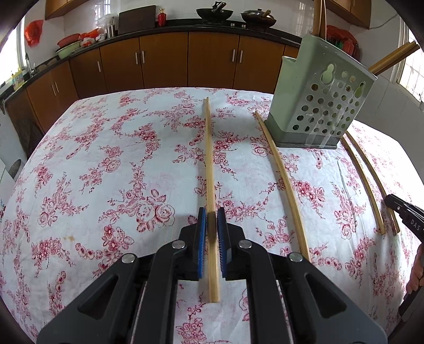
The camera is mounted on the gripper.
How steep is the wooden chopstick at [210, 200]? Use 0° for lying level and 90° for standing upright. 0°
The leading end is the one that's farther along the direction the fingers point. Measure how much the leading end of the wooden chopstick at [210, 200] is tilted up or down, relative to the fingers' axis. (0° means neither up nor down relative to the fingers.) up by 37°
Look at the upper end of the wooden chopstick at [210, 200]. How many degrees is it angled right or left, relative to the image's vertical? left by 2°
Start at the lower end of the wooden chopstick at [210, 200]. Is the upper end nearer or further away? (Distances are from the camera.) further away
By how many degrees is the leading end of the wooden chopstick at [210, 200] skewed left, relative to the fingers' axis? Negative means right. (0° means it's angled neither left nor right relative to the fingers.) 2
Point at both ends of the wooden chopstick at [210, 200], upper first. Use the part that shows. [207, 97] and [214, 302]
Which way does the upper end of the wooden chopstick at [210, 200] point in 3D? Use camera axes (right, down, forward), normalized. (-0.04, -0.79, 0.62)
